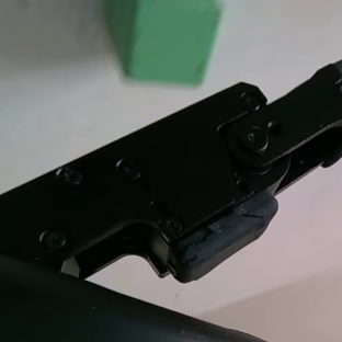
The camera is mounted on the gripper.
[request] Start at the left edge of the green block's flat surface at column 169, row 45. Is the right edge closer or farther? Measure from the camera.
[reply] farther
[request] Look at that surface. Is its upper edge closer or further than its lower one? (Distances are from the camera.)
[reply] closer
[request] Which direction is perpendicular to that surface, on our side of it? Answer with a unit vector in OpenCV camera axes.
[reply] [0.17, 0.64, -0.75]
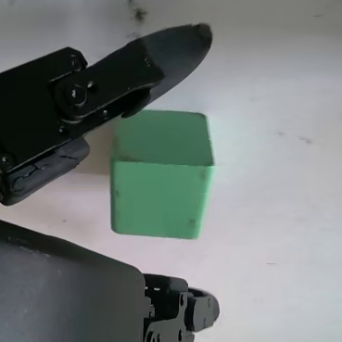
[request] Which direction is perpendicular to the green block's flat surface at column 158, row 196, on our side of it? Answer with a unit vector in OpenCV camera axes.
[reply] [0.00, 0.60, -0.80]
